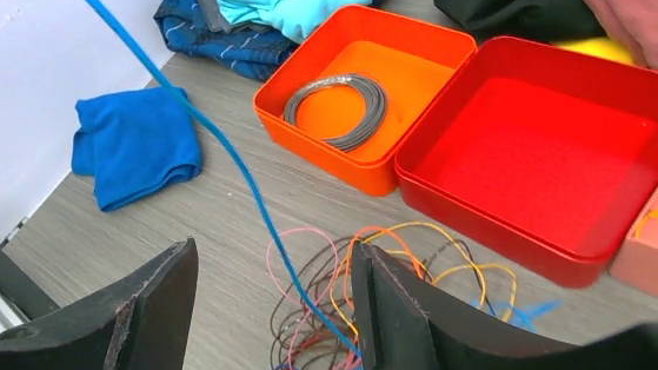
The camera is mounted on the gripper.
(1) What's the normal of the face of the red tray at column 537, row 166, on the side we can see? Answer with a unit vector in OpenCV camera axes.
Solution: [-0.25, -0.53, -0.81]
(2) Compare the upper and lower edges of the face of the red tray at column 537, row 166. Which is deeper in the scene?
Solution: upper
